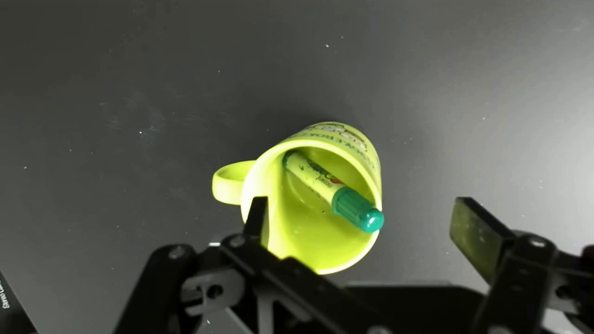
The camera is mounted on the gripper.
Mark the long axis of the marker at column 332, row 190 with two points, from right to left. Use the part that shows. column 380, row 228 and column 286, row 154
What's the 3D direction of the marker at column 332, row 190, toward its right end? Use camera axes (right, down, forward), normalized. (0.40, 0.33, -0.85)
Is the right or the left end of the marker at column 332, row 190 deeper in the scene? left
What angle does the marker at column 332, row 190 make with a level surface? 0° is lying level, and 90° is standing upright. 52 deg
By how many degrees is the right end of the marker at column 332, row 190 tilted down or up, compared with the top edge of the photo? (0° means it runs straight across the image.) 38 deg down
